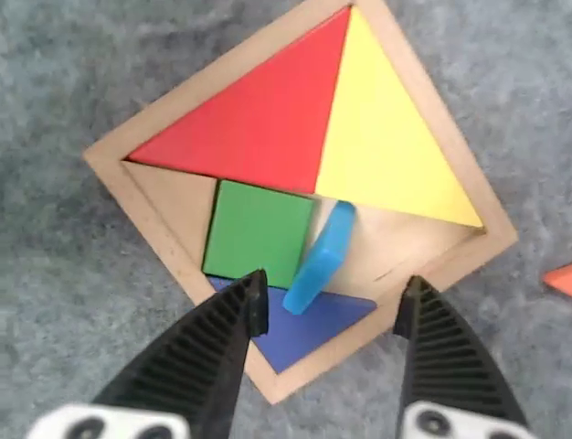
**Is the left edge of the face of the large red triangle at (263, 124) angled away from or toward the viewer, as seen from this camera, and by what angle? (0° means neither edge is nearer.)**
0 deg

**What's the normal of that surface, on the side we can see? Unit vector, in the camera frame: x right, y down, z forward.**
(0.05, 0.12, -0.99)

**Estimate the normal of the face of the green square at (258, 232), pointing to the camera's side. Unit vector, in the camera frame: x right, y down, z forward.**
(0.06, 0.14, -0.99)

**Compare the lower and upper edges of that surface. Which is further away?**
the lower edge

